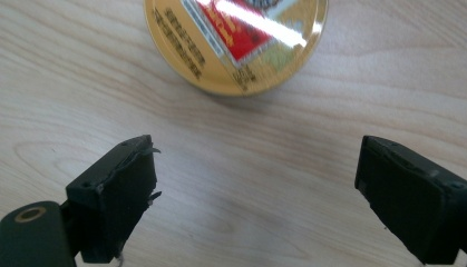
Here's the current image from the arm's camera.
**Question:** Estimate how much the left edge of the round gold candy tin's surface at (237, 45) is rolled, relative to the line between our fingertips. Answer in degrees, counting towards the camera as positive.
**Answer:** 1

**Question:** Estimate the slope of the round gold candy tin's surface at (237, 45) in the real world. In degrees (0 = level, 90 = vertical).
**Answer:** 1°

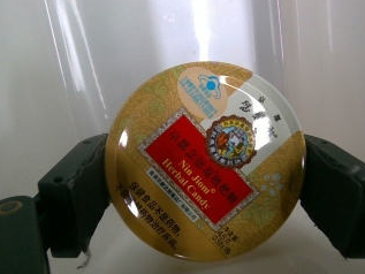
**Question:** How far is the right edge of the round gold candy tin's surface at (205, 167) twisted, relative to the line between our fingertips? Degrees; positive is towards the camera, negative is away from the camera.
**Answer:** -1

